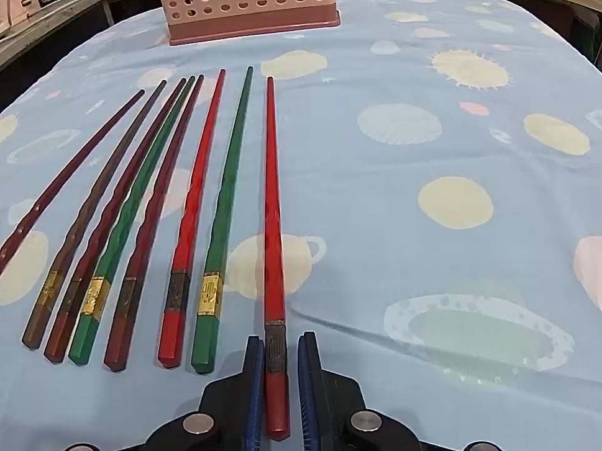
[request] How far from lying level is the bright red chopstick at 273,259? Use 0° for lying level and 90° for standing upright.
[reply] 0°
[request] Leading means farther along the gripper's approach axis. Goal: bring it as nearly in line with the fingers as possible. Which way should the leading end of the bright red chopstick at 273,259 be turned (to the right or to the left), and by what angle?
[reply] turn it 2° right
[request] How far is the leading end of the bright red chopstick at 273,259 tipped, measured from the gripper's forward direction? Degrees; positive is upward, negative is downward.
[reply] 35
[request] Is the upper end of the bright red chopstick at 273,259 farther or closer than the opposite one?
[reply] farther
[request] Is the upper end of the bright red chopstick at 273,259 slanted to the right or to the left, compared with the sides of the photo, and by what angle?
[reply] 1° left
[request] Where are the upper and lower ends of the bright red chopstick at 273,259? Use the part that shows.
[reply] 270,77 and 278,440
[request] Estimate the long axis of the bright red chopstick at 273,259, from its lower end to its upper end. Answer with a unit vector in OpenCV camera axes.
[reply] (-0.07, -0.72, 0.69)
